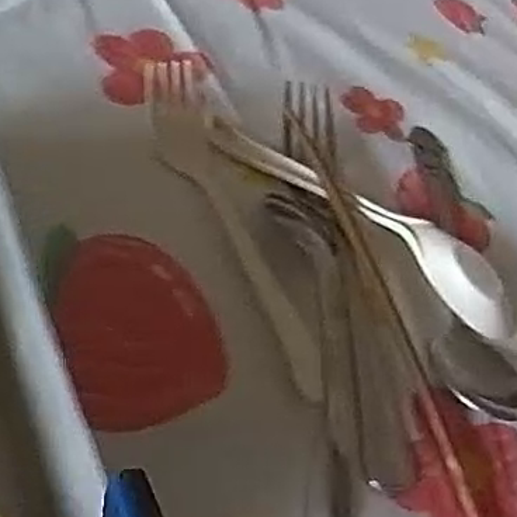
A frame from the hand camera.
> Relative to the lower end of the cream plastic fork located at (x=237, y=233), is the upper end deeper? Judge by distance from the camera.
Yes
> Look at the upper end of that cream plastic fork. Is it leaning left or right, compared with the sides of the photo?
Left
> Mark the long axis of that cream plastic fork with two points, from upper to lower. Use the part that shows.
(x=143, y=68) and (x=323, y=401)
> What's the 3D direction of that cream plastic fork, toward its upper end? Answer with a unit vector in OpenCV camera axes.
[-0.43, -0.79, 0.45]
